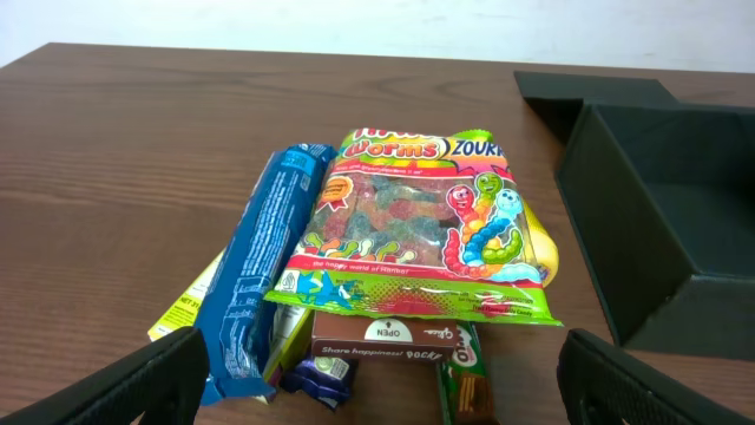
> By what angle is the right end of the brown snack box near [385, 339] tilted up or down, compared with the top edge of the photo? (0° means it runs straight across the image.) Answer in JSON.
{"direction": "down", "degrees": 3}
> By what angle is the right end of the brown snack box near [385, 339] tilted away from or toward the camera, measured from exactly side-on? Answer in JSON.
{"direction": "away", "degrees": 4}
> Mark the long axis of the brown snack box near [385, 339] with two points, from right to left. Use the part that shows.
[458, 342] and [312, 335]
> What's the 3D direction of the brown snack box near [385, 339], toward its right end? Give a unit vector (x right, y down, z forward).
[1.00, 0.07, 0.03]
